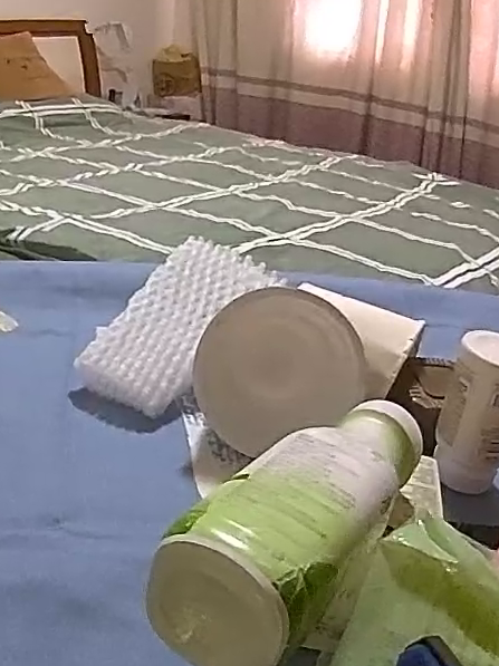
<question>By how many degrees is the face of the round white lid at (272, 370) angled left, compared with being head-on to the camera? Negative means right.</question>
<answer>-6</answer>
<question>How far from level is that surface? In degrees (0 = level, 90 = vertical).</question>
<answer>66 deg.</answer>
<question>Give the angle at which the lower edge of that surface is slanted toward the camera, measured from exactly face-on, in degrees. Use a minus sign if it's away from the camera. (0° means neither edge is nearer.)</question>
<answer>-4</answer>
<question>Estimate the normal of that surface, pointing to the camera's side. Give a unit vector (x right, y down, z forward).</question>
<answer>x=0.07, y=0.02, z=-1.00</answer>
